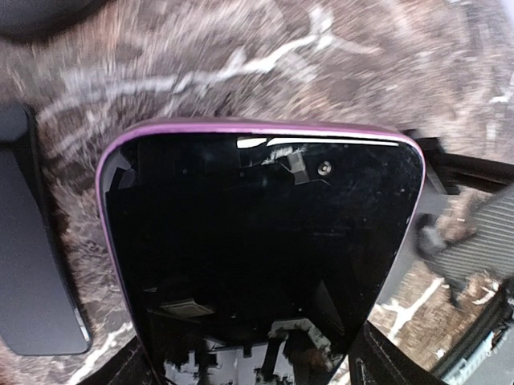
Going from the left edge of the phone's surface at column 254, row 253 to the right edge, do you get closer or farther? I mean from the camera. farther
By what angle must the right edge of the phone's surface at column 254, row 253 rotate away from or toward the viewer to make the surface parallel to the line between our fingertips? turn it 9° toward the viewer
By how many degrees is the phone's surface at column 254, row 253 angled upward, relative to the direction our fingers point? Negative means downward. 0
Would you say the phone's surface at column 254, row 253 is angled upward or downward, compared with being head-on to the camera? down
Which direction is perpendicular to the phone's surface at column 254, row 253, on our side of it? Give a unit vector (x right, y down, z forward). x=0.18, y=0.40, z=-0.90
